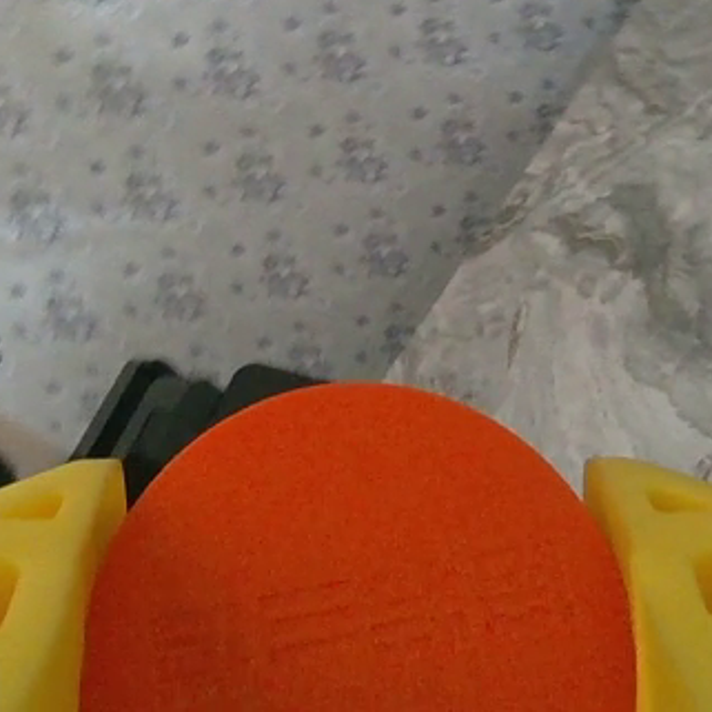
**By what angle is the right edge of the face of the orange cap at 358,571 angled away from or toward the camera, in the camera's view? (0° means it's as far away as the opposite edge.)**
toward by 1°

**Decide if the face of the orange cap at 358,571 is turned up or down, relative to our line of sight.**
up

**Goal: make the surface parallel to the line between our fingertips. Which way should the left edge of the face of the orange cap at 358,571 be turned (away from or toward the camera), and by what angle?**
turn it toward the camera by 1°

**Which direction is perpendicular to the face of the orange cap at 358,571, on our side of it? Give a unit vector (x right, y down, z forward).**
[-0.03, -0.39, -0.92]

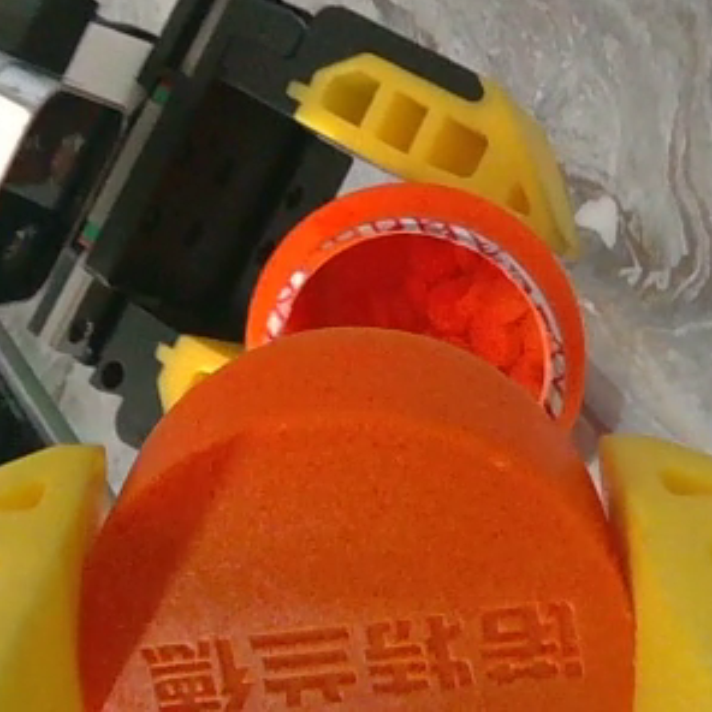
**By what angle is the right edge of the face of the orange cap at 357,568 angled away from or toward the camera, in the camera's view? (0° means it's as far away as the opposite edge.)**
toward by 2°

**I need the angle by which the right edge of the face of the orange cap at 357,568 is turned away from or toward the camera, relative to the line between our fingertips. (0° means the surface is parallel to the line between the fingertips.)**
toward by 3°

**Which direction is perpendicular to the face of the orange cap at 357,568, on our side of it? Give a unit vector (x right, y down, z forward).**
[-0.03, 0.35, -0.94]

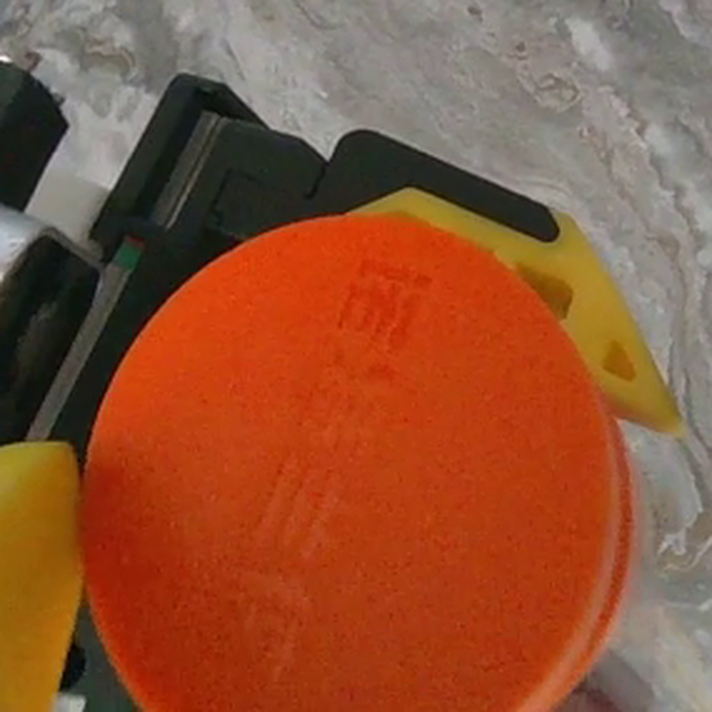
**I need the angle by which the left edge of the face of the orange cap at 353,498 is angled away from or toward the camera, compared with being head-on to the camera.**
away by 12°

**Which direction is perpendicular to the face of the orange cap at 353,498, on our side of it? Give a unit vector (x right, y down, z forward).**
[-0.20, -0.19, -0.96]

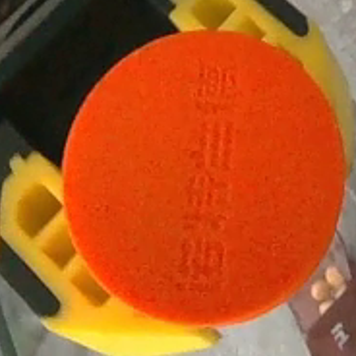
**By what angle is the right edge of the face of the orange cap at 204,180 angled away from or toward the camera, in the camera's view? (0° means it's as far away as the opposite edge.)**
toward by 4°

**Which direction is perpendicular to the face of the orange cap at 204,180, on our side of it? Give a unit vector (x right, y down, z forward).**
[-0.09, -0.12, -0.99]

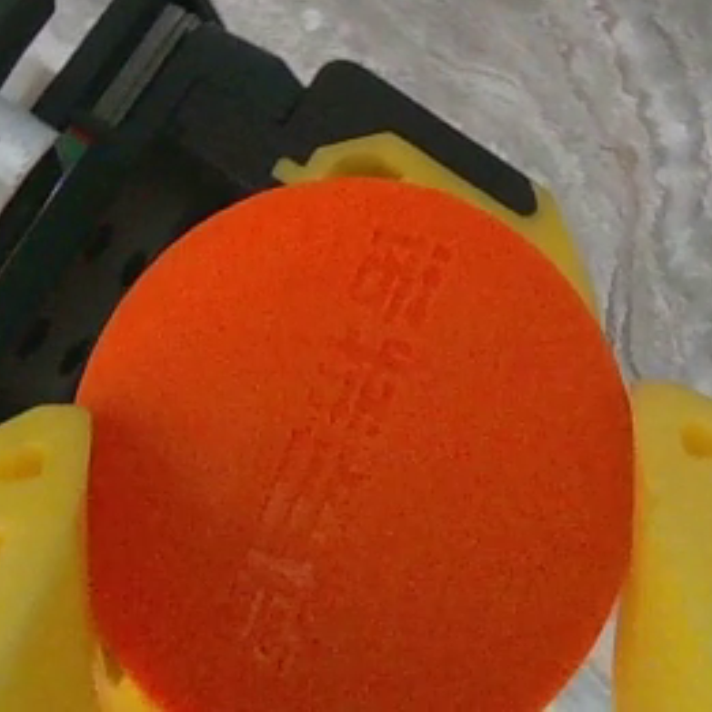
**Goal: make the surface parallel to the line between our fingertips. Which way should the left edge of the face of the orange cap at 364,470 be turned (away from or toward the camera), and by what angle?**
0°

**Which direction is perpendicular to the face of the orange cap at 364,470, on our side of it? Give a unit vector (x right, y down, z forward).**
[0.00, -0.09, -1.00]

